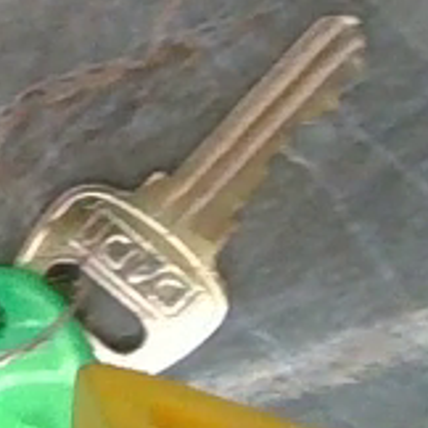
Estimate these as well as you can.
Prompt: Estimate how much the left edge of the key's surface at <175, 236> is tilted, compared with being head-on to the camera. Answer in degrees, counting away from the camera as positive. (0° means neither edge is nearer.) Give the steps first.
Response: Normal (right, down, forward): x=-0.04, y=0.29, z=-0.96
Result: 4

